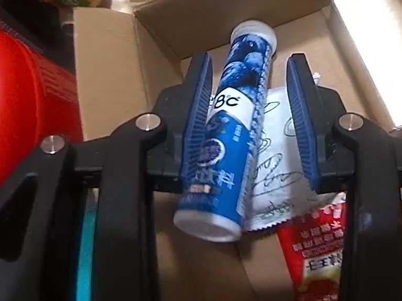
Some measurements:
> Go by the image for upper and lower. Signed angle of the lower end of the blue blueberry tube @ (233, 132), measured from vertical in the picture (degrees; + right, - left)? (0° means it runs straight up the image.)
-12
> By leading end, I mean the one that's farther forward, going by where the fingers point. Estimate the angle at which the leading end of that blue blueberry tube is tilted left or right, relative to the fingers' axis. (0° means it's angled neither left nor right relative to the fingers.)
right by 8°
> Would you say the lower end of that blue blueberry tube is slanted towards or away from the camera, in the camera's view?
towards
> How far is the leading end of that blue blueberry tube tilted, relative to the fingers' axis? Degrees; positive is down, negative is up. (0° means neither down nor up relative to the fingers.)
-10
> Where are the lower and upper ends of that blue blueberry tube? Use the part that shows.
(208, 241) and (256, 20)
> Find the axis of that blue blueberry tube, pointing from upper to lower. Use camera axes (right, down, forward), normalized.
[-0.24, 0.82, -0.53]
